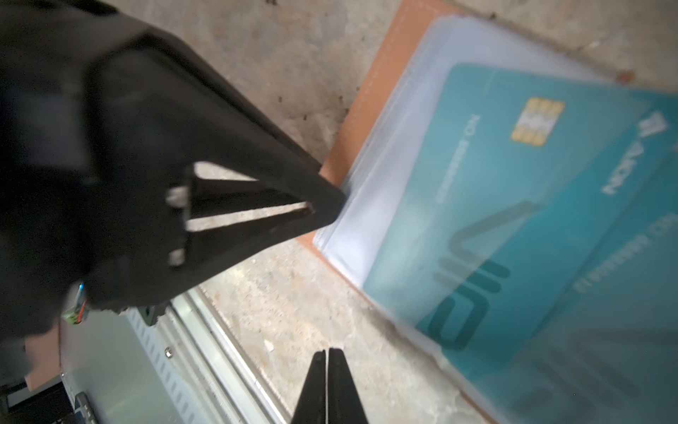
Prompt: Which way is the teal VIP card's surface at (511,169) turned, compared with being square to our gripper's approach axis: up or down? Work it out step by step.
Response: Normal (right, down, forward): (-0.51, 0.09, -0.86)
Fingers: (-0.05, -0.39, 0.92)
Result: Up

